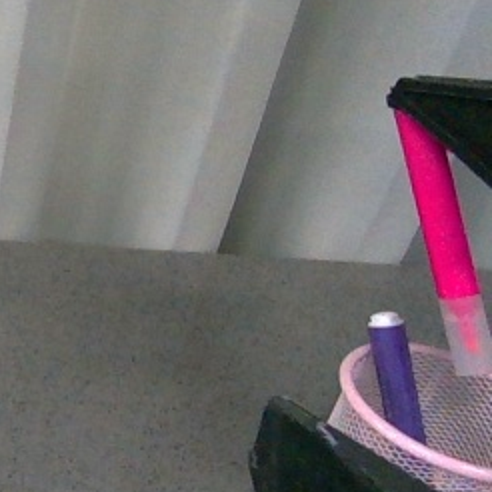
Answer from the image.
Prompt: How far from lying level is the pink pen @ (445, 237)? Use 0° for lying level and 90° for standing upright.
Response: 58 degrees.

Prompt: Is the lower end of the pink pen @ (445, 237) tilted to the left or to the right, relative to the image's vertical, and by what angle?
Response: Right by 15 degrees.

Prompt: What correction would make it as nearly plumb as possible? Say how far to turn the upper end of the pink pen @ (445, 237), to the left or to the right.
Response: Turn it right by 32 degrees.

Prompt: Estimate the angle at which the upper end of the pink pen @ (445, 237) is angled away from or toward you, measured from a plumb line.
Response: 0 degrees.

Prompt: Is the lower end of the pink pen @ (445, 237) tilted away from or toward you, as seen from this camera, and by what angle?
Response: Away by 19 degrees.

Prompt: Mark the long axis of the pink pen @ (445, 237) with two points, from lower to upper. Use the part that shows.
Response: (481, 373) and (410, 106)

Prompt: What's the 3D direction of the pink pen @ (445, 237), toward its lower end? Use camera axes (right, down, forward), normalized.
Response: x=0.26, y=0.92, z=0.28

